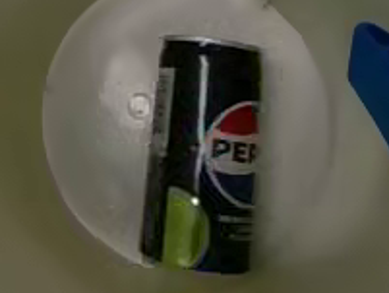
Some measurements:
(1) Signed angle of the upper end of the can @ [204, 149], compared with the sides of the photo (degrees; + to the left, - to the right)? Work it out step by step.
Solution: Ends: upper [211, 38]; lower [197, 272]
Result: -3
